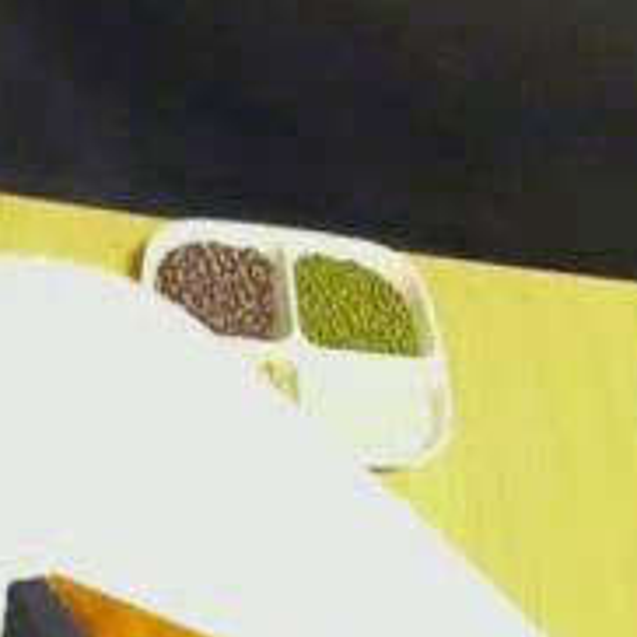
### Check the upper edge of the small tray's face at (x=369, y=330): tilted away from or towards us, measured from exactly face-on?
Away.

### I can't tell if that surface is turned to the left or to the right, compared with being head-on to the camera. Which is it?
Right.

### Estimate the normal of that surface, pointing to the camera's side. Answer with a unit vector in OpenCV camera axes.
x=0.36, y=-0.62, z=-0.70

